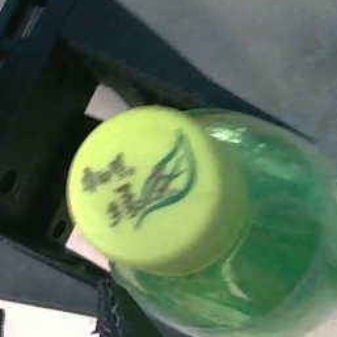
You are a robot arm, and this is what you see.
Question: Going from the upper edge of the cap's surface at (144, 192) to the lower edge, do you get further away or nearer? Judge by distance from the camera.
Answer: Nearer

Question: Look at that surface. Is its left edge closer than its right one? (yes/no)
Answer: No

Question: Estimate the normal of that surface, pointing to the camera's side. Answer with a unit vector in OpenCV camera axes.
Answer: (-0.27, -0.18, -0.95)

